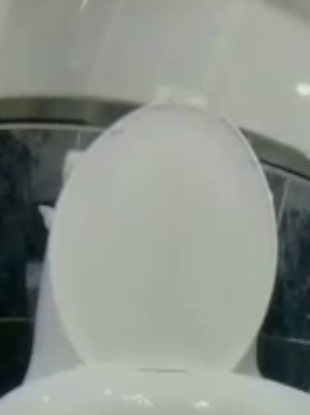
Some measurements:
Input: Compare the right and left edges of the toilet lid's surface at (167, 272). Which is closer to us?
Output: left
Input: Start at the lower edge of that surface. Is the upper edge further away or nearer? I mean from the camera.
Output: further away
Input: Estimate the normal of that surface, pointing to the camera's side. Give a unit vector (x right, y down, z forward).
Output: [0.12, -0.34, -0.93]
